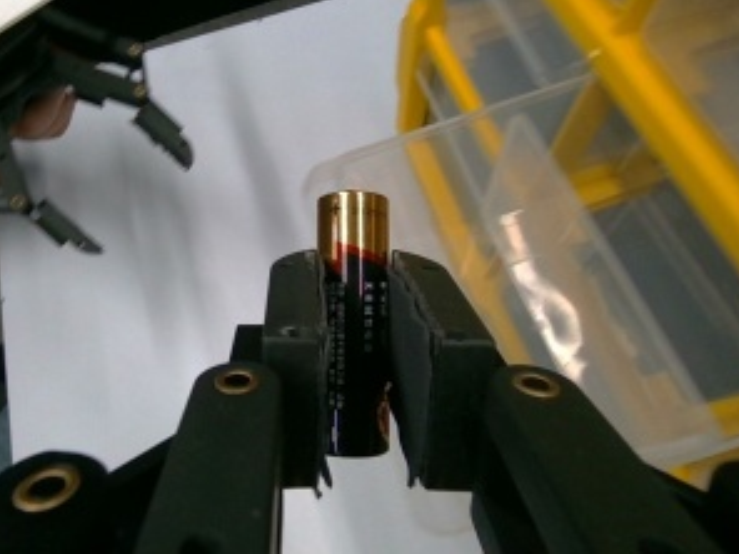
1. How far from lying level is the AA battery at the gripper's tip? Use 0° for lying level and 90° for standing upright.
15°
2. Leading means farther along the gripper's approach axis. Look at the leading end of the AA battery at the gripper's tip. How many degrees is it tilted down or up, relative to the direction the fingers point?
up by 61°
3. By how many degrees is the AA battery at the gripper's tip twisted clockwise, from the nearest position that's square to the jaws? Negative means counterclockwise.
-2
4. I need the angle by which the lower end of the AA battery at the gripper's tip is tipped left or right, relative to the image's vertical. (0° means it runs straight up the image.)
right by 2°
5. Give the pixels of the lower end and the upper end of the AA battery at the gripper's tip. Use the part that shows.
(x=363, y=455) and (x=352, y=190)
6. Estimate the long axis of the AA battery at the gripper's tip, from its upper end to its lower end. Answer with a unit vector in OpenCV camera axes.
x=0.04, y=0.99, z=-0.15
